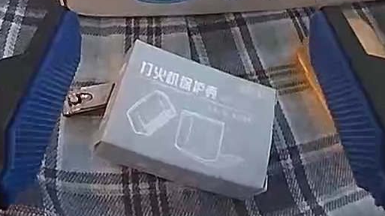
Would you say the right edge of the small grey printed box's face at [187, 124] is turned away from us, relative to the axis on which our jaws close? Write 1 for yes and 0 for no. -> 1
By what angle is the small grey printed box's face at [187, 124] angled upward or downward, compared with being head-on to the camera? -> 20 degrees up
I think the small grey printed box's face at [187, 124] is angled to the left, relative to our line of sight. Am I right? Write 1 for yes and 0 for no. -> 0
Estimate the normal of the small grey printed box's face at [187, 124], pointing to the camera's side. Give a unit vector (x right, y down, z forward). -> (0.32, -0.36, -0.88)
